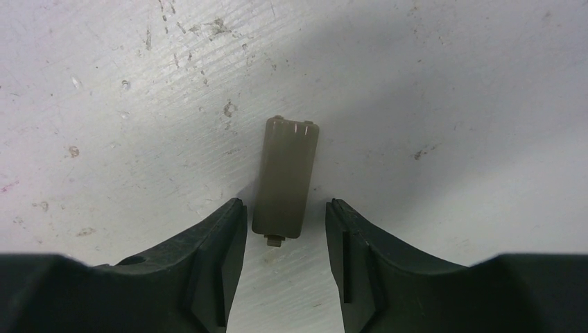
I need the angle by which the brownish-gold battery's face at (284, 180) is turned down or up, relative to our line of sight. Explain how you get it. Normal (right, down, forward): x=-0.04, y=0.22, z=-0.98
Result: down by 15 deg
